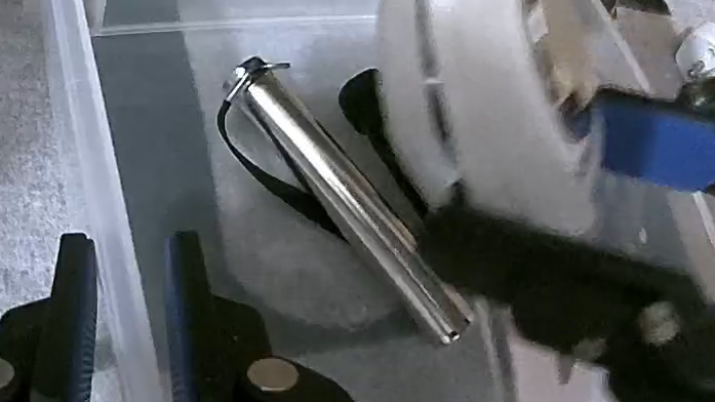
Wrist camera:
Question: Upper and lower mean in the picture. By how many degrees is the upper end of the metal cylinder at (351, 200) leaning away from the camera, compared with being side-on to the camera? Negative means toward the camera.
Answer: -7

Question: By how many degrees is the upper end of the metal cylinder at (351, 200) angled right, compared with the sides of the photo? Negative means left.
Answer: -38

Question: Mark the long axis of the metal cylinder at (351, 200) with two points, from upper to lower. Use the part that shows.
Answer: (241, 63) and (456, 338)

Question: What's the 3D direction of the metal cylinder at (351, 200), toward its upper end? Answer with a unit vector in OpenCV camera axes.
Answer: [-0.62, -0.78, -0.12]

